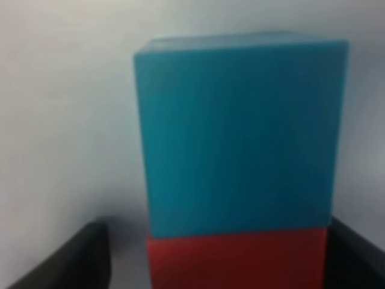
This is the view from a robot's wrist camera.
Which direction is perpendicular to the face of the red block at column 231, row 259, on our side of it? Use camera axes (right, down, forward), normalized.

x=0.03, y=0.39, z=-0.92

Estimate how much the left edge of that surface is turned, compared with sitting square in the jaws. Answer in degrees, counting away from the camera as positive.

0

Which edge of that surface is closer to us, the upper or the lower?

Upper

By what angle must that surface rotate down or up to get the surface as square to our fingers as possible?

0°

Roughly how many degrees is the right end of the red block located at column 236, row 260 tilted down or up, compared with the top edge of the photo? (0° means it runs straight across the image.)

1° up

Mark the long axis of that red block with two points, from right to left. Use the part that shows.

column 330, row 259 and column 147, row 262

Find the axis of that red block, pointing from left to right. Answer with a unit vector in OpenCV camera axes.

x=1.00, y=0.00, z=0.05

